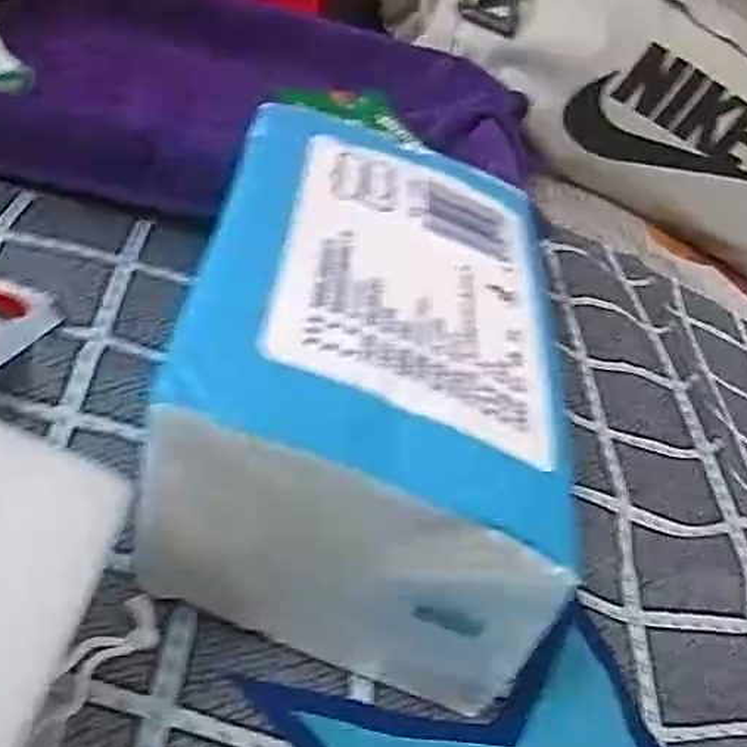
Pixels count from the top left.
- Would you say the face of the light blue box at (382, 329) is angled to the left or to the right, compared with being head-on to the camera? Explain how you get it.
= Normal (right, down, forward): [0.32, -0.74, -0.59]
Result: To the right
